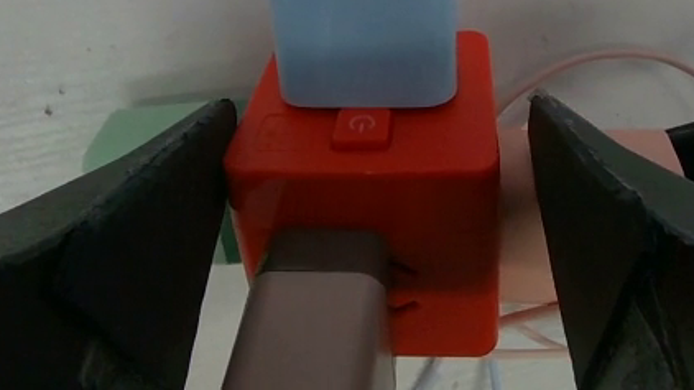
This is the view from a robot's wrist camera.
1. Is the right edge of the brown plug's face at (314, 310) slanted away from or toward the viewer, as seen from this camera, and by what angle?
6 degrees toward.
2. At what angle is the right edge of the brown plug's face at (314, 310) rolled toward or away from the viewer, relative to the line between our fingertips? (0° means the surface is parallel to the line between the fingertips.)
0 degrees.
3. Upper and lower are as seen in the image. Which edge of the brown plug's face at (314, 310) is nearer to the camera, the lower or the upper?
Lower.
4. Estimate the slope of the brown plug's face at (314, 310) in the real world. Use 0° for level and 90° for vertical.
70 degrees.
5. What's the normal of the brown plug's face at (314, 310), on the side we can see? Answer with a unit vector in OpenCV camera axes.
x=-0.05, y=-0.69, z=-0.72
